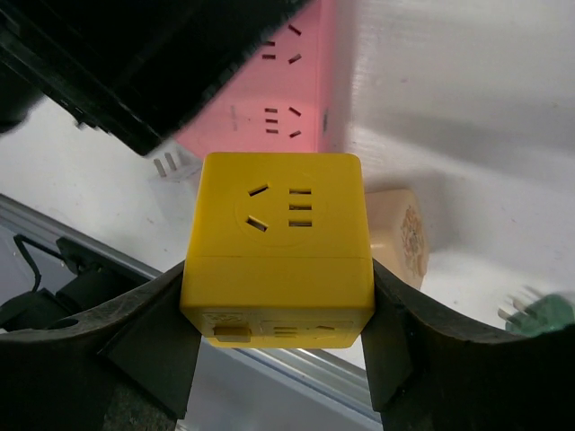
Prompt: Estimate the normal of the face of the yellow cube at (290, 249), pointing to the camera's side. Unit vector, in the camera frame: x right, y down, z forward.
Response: x=-0.01, y=-0.51, z=-0.86

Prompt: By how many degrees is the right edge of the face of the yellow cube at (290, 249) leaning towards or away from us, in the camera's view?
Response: 0°

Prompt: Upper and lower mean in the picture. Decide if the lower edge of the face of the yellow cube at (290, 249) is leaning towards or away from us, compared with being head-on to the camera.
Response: towards

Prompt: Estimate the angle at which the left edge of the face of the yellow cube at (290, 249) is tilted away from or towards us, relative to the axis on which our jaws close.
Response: 1° towards

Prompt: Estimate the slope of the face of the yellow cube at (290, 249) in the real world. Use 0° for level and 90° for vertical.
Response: 70°

